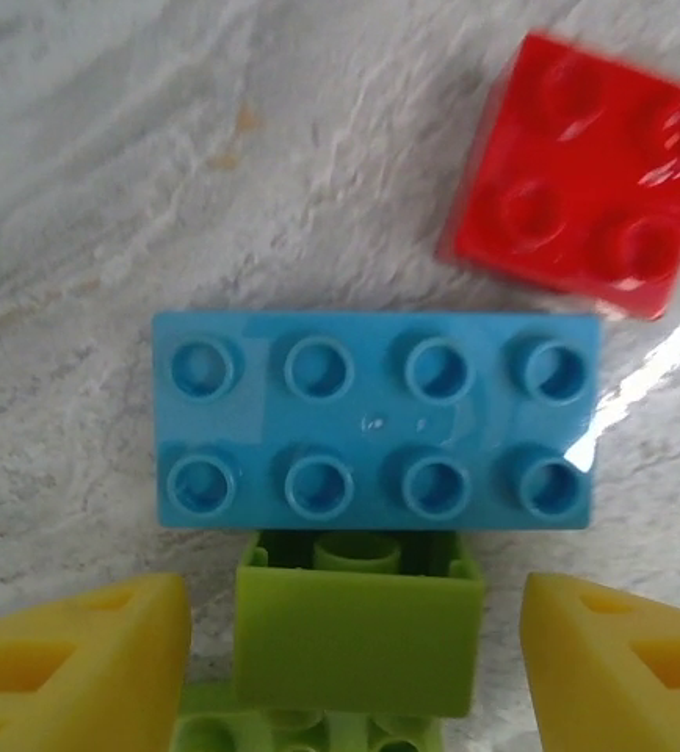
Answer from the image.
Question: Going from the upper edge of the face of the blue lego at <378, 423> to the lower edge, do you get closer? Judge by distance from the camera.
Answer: no

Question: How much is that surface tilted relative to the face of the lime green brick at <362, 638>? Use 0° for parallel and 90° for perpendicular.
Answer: 2 deg

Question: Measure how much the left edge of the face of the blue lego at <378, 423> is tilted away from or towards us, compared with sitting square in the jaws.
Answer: towards by 1 deg

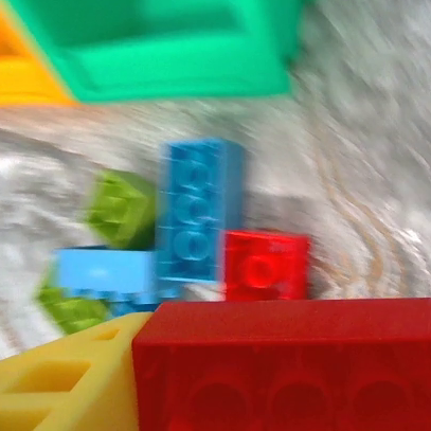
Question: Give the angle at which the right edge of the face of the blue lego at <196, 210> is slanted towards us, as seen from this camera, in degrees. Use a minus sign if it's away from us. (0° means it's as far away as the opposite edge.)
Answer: 35

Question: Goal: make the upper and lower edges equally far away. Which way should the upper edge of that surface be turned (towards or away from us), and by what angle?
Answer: turn it towards us by 1 deg

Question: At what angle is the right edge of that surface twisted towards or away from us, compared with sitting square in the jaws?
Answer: towards by 21 deg

